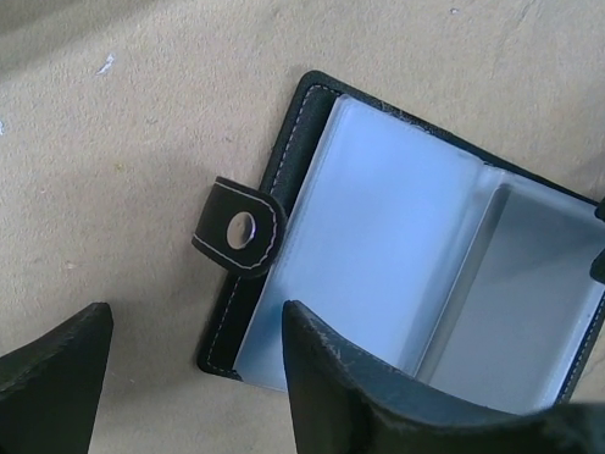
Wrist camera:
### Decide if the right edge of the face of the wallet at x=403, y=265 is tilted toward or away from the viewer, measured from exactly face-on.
Away

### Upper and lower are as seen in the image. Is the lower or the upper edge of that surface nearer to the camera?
Upper

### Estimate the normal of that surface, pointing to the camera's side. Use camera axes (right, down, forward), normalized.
x=0.35, y=0.20, z=-0.91

